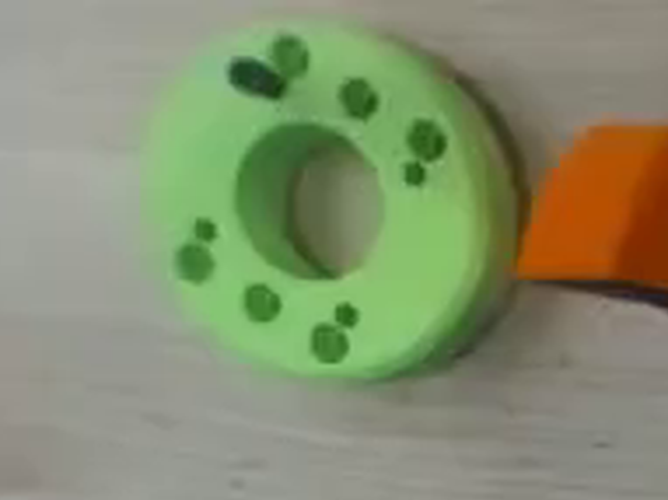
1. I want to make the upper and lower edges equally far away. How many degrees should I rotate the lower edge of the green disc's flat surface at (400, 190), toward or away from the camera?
turn it away from the camera by 7°
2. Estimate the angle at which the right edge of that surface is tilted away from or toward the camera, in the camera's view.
toward by 30°
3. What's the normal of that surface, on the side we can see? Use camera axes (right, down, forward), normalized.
[-0.54, -0.06, -0.84]
